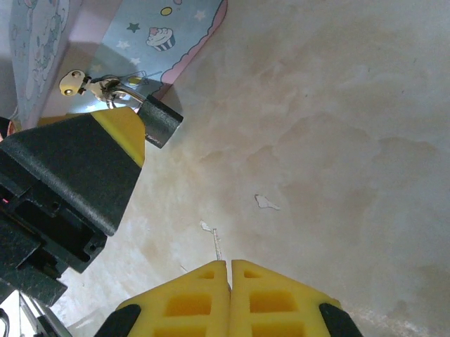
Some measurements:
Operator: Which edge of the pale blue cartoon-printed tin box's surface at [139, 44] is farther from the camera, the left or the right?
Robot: right
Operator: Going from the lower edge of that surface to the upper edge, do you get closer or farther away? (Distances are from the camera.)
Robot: closer
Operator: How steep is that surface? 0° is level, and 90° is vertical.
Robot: 88 deg
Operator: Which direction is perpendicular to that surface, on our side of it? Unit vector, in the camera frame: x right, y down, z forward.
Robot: (0.41, 0.86, -0.30)
